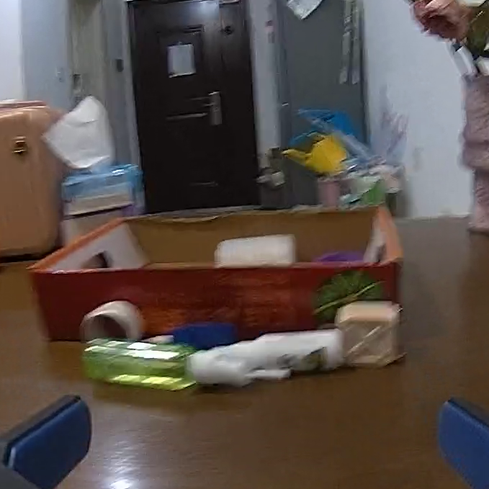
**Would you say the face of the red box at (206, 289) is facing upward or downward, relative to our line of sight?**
downward

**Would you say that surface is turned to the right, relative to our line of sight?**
no

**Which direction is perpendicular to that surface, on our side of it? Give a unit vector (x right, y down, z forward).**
(-0.16, 0.27, -0.95)

